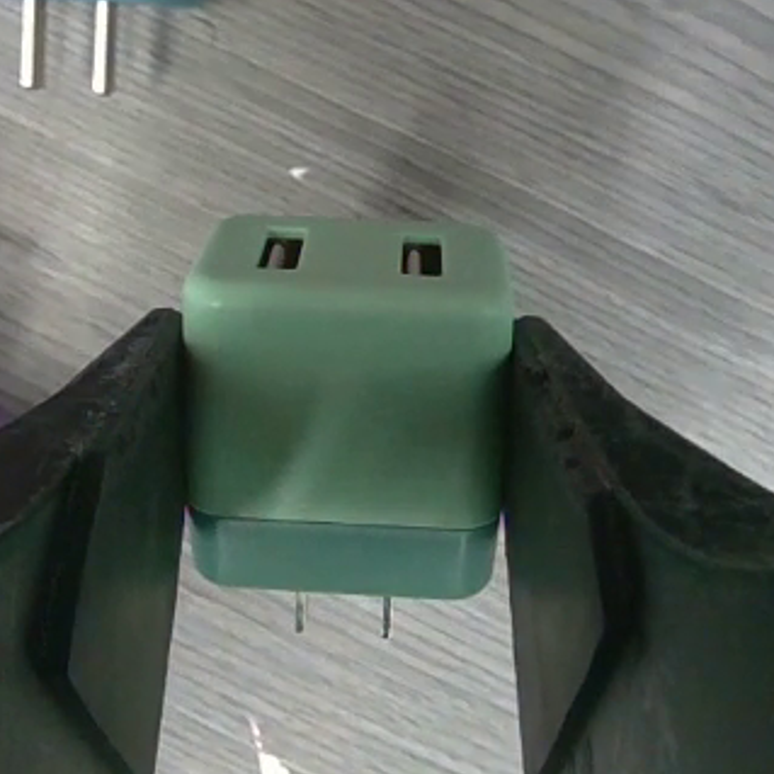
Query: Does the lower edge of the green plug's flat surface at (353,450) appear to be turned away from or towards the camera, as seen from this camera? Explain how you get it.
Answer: Normal (right, down, forward): (-0.04, 0.47, -0.88)
Result: Away from the camera
